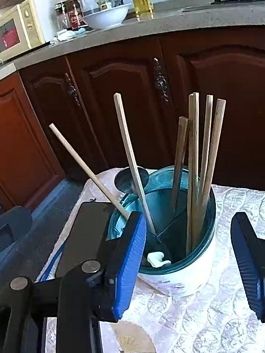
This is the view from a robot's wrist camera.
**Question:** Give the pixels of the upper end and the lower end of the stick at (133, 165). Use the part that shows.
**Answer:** (115, 93) and (153, 236)

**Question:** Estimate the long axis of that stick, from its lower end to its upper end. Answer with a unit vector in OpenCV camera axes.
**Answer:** [-0.24, -0.85, -0.47]

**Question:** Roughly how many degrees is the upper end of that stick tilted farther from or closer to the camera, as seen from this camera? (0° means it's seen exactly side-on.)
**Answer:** Closer by 28°.

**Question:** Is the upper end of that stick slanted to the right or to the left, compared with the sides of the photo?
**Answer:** Left.

